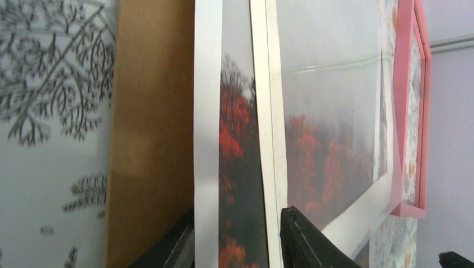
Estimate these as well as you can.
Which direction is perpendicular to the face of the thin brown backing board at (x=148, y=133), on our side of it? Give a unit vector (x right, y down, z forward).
[0.70, 0.01, -0.71]
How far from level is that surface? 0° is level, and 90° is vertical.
2 degrees
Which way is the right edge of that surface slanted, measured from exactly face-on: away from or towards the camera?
away from the camera
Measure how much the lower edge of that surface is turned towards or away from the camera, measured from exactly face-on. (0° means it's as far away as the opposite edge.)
0 degrees
